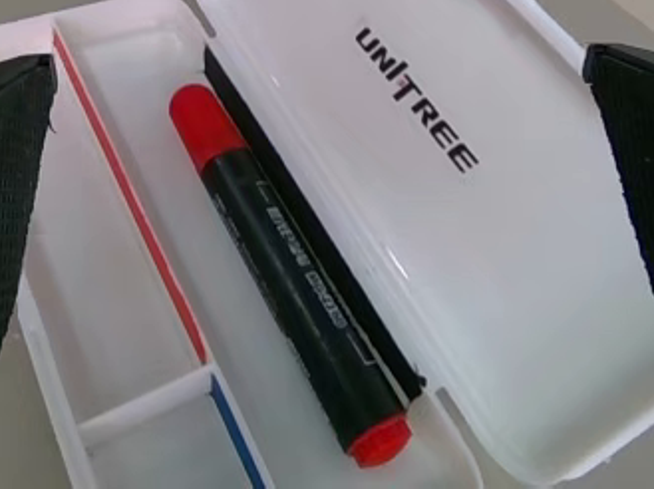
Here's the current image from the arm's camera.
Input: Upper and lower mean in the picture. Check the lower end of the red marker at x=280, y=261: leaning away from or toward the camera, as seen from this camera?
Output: toward
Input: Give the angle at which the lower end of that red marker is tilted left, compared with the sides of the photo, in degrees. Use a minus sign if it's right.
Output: -30
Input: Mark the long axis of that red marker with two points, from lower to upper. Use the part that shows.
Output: x=393, y=457 and x=181, y=89
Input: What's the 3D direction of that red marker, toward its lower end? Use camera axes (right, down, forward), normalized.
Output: x=0.51, y=0.79, z=-0.35
